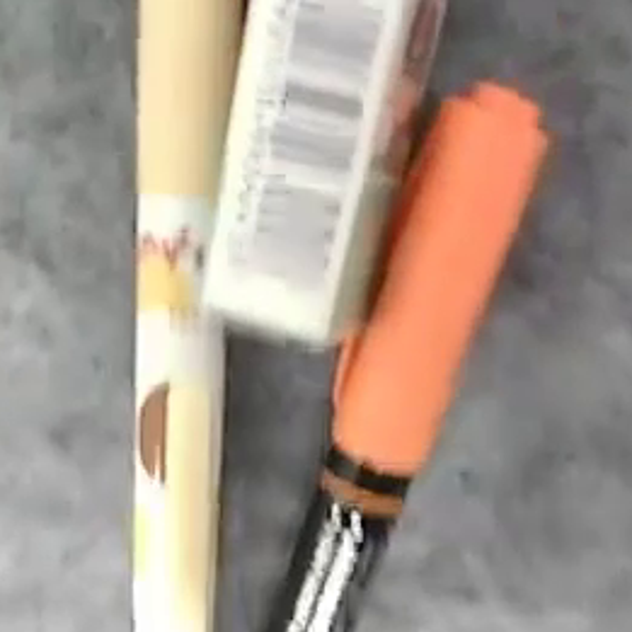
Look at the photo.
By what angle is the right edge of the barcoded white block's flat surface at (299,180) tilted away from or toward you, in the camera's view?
9 degrees toward
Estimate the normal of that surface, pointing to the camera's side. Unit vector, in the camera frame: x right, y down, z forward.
[-0.14, 0.15, -0.98]
